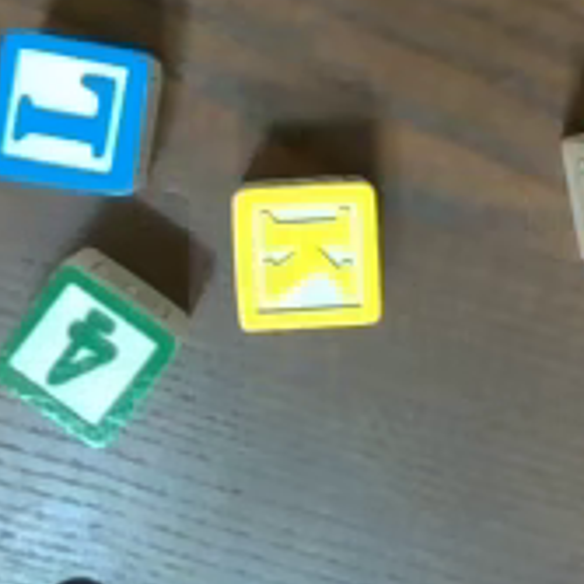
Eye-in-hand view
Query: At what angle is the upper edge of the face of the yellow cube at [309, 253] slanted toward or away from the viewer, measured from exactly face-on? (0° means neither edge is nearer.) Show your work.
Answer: Normal (right, down, forward): [0.01, 0.15, -0.99]
Result: 7° toward.
